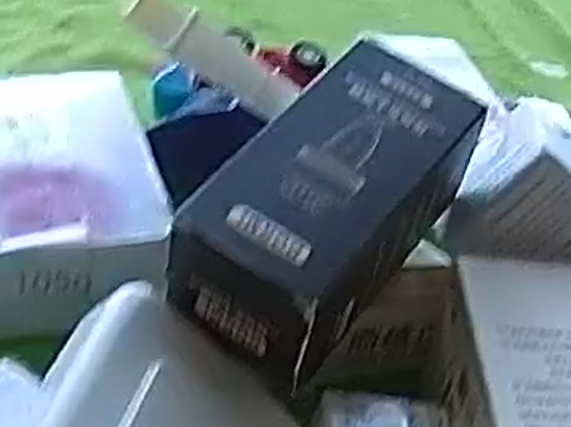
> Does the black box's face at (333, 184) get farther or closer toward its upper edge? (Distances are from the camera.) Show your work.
Normal (right, down, forward): x=0.14, y=-0.61, z=-0.78
Result: farther
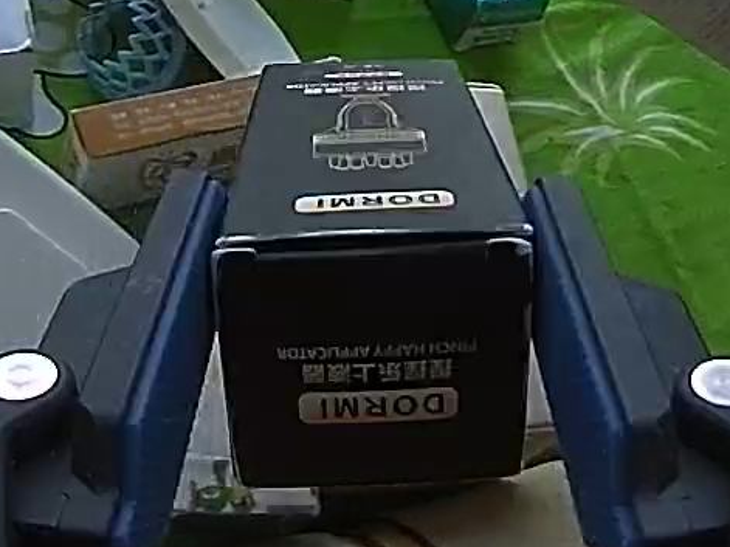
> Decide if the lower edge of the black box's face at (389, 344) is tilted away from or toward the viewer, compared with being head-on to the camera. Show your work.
Normal (right, down, forward): x=0.03, y=0.48, z=-0.88
Result: away
